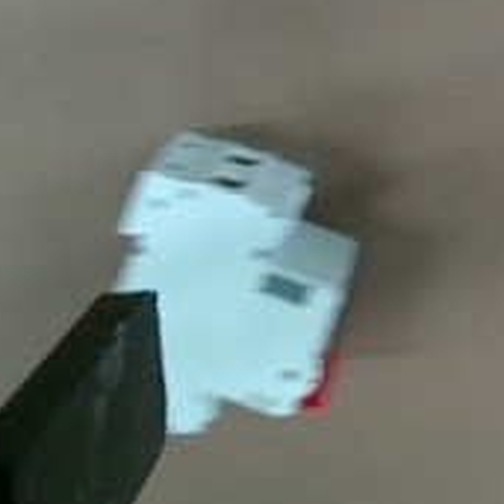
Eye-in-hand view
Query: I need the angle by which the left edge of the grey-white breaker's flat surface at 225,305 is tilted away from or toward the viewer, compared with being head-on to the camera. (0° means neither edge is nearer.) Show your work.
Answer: Normal (right, down, forward): (-0.19, 0.41, -0.89)
Result: 13 degrees away from the viewer
